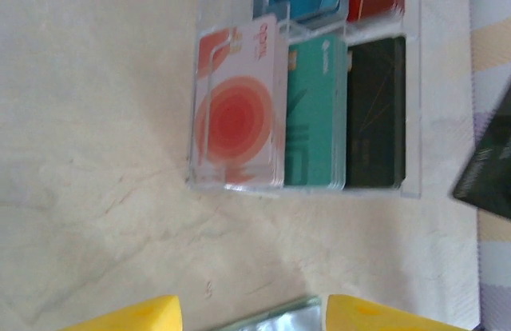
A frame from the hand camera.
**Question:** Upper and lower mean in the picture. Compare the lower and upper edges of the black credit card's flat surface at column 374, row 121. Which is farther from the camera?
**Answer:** The upper edge

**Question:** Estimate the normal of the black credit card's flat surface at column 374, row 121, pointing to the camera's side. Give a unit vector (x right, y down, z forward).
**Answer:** x=-0.44, y=-0.20, z=-0.88

